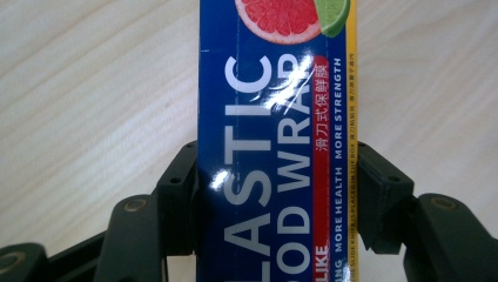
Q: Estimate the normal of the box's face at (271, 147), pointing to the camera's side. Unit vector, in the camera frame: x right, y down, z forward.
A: (0.01, -0.07, -1.00)
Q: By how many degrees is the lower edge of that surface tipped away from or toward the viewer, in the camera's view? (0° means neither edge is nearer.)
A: 3° toward the viewer
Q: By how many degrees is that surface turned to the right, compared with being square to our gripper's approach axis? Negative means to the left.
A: 1
